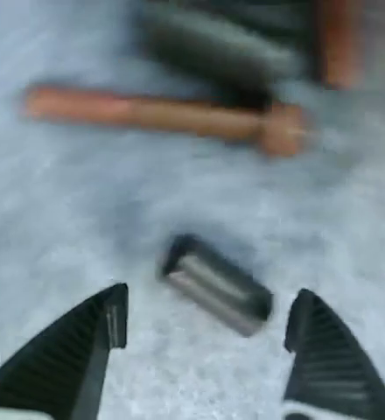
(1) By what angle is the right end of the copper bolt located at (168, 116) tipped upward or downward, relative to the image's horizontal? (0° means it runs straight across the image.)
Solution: 7° down.
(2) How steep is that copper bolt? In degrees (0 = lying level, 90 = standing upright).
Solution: 6°.
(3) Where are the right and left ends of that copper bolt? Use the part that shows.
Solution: (307, 134) and (24, 97)
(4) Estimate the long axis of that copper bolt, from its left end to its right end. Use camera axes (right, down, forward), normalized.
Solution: x=0.99, y=0.14, z=-0.02
